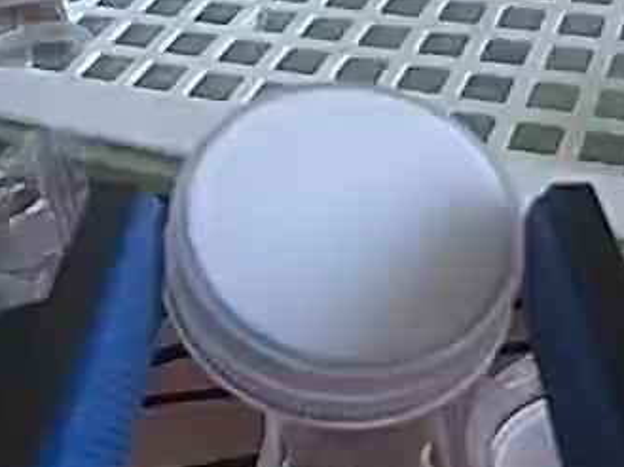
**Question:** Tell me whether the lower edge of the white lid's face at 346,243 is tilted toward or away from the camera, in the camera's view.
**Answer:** Toward.

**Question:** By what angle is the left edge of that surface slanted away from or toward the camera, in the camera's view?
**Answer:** 0°.

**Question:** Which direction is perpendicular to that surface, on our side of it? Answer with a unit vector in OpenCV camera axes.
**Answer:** x=-0.02, y=-0.38, z=-0.92

